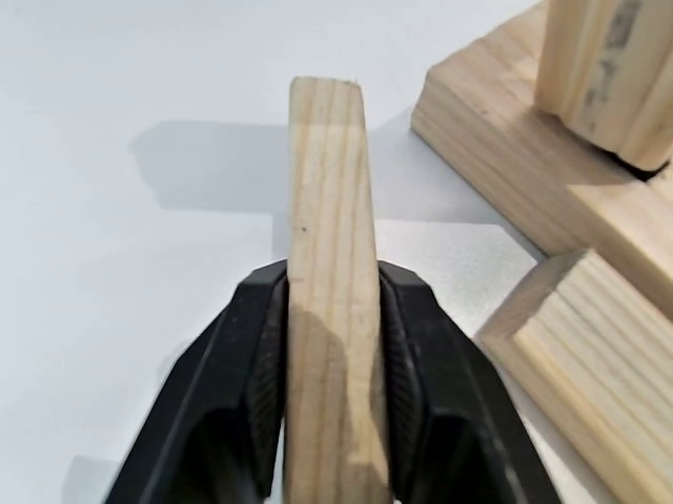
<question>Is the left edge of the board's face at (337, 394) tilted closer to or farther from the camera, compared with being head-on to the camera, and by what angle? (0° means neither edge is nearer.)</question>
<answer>0 degrees</answer>
